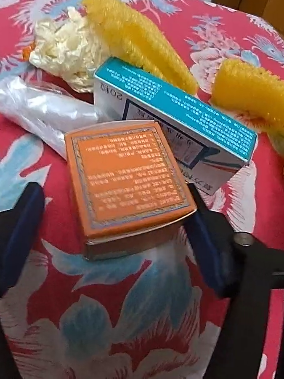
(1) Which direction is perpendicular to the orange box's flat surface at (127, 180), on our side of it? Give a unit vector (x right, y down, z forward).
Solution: (0.21, -0.41, -0.89)
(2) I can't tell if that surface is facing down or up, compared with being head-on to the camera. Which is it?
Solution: Up.
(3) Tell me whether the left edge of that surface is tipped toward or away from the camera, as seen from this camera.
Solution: Toward the camera.
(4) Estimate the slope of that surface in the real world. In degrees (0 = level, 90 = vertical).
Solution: 2°.
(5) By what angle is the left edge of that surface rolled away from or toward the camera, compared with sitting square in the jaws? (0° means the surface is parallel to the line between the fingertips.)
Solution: Toward the camera by 6°.
